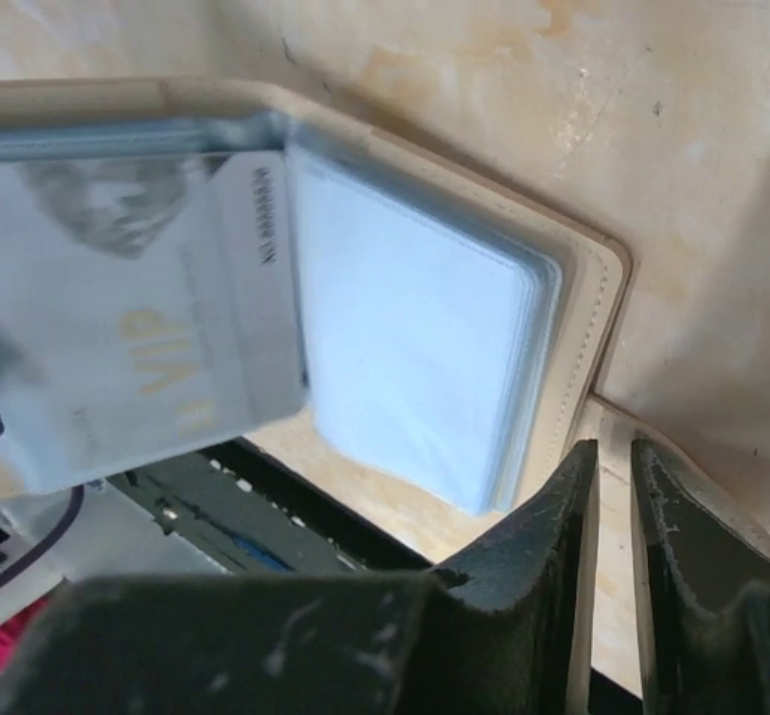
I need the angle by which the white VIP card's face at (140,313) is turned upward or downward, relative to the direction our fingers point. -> downward by 2 degrees
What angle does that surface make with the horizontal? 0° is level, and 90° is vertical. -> 70 degrees
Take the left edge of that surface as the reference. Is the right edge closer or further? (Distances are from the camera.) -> further
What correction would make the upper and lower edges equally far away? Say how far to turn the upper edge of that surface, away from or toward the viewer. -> turn it away from the viewer by 35 degrees
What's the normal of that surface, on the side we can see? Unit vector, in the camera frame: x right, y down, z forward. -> x=0.45, y=0.60, z=-0.67
